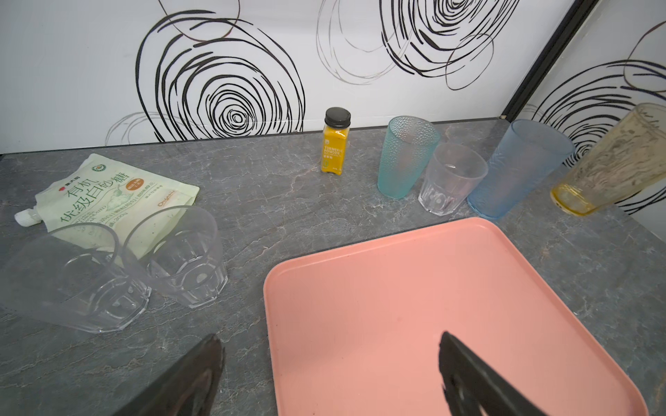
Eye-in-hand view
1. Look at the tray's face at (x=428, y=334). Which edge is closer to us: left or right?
The left edge
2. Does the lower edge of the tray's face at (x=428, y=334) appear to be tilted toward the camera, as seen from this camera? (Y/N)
Y
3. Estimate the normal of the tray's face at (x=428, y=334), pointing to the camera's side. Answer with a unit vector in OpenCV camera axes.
x=0.10, y=-0.66, z=-0.75
